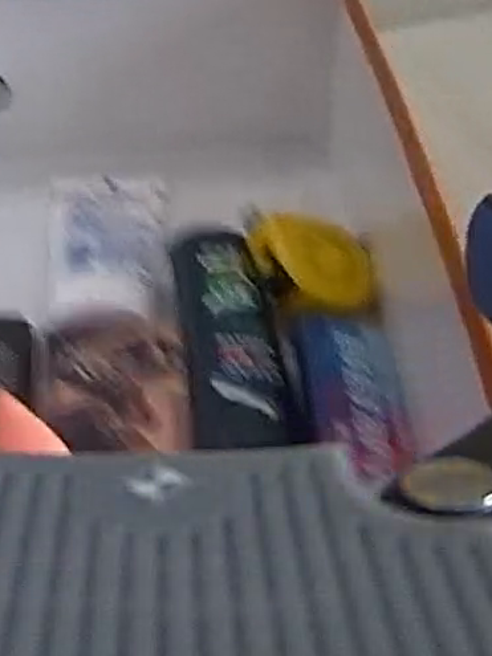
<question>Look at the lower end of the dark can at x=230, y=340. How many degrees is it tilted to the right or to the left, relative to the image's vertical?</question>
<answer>right by 10°</answer>
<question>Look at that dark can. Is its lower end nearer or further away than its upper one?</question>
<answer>nearer</answer>
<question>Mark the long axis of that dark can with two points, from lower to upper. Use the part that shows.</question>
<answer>x=251, y=453 and x=209, y=227</answer>
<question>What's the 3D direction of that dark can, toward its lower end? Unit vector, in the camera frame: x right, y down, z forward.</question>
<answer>(0.14, 0.72, -0.68)</answer>
